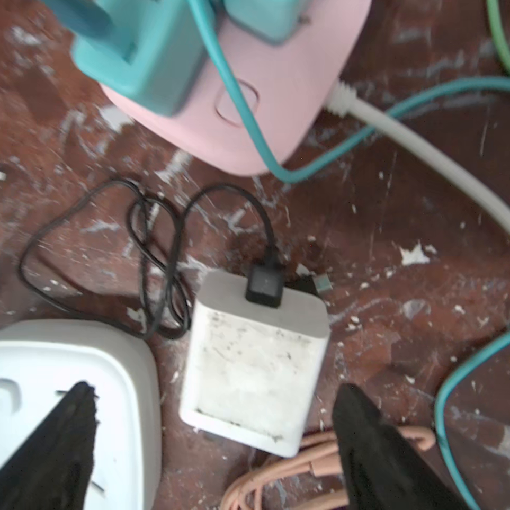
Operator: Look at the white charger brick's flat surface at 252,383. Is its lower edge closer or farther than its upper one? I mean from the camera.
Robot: Farther.
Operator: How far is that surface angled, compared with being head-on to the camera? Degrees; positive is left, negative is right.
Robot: 8
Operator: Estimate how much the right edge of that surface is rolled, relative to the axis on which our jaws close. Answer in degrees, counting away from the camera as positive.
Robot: -13
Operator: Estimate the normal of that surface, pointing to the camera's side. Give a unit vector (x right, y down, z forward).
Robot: (-0.10, 0.34, -0.93)
